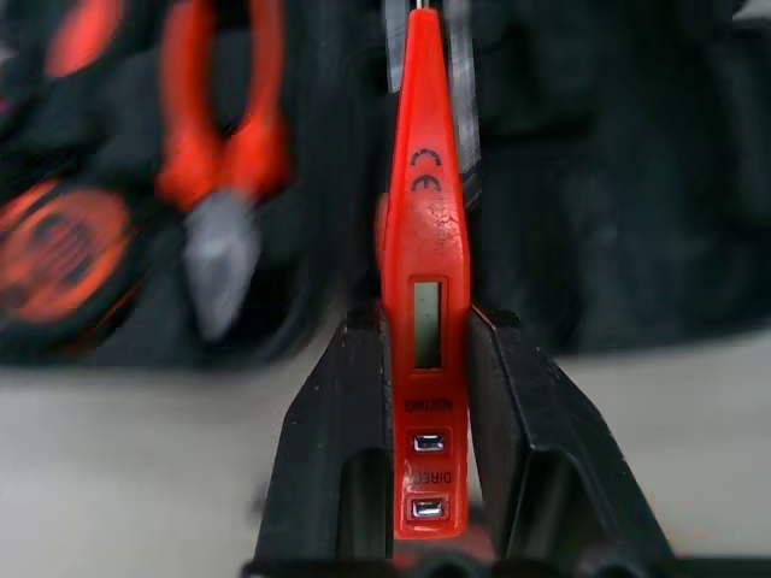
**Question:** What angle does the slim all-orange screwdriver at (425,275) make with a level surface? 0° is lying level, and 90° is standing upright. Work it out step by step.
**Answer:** Ends: upper (419,4); lower (429,539)
Axis, lower to upper (right, down, forward): (-0.02, -1.00, -0.05)
Up: (-0.11, -0.22, -0.97)
Result: 16°.

